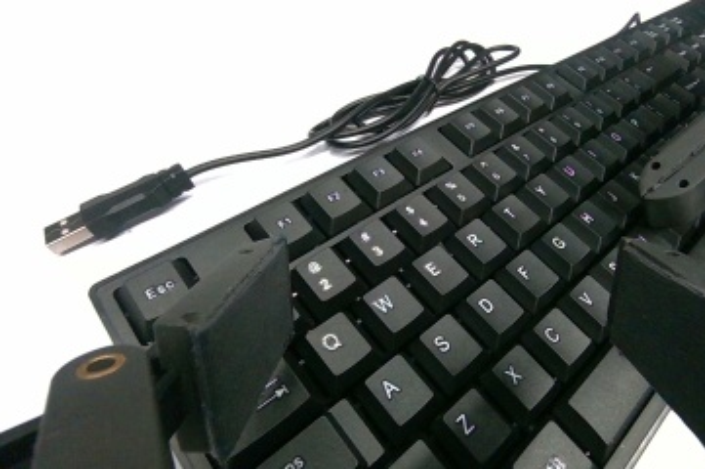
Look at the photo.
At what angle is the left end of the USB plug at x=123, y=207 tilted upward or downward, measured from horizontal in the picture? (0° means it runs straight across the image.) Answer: downward by 28°
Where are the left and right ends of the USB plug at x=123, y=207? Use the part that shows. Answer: x=48, y=246 and x=187, y=174
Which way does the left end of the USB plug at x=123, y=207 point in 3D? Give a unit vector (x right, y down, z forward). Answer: x=-0.78, y=0.55, z=-0.29
